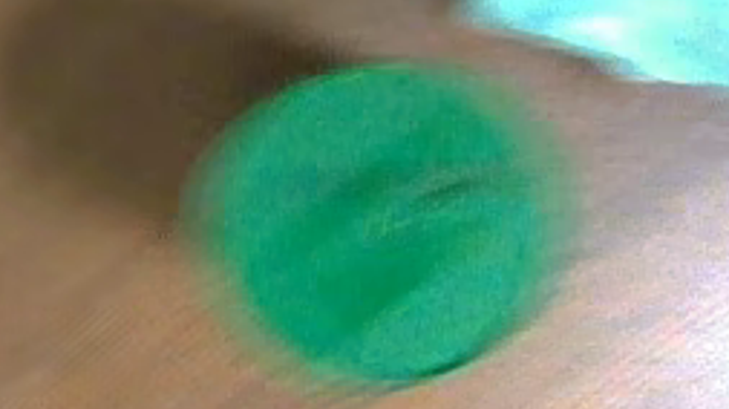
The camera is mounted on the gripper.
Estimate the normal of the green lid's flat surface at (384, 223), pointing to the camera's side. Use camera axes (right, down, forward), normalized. (0.06, 0.17, -0.98)
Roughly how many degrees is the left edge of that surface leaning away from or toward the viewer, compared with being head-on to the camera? toward by 5 degrees
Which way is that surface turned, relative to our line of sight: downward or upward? down
